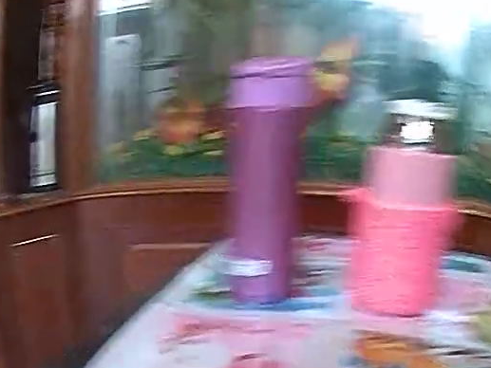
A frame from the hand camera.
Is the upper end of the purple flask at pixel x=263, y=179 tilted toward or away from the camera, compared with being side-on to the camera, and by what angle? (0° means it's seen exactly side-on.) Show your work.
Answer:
Ends: upper x=273, y=57; lower x=258, y=303
Axis, lower to upper (right, down, forward): [0.02, -0.99, -0.13]
Result: 8 degrees toward
